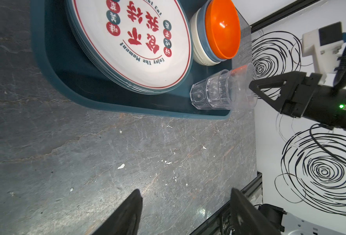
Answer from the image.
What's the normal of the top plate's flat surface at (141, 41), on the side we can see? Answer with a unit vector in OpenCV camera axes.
(0.59, -0.07, -0.80)

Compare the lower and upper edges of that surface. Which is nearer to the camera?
lower

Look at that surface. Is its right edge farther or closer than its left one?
farther

